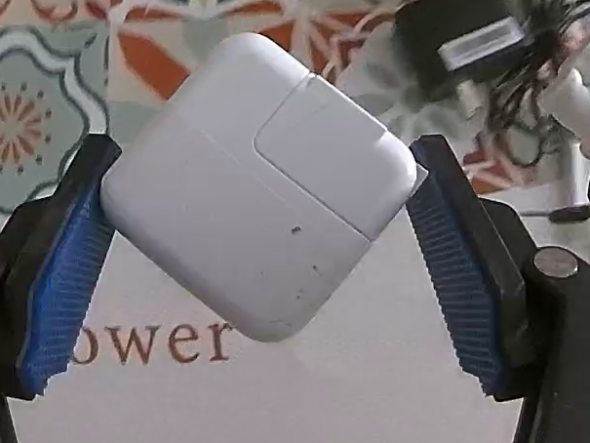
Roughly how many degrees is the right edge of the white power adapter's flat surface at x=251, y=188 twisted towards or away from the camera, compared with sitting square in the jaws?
1 degree towards

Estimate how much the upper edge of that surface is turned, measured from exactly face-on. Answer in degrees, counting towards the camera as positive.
1

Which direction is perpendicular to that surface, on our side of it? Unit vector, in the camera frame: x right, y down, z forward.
x=0.05, y=0.07, z=-1.00

